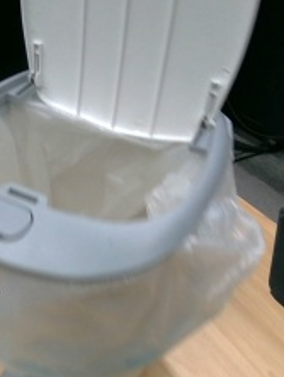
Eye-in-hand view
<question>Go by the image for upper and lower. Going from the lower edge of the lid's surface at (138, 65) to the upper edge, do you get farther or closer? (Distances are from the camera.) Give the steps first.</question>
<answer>Normal (right, down, forward): x=-0.30, y=0.53, z=-0.80
Result: closer</answer>
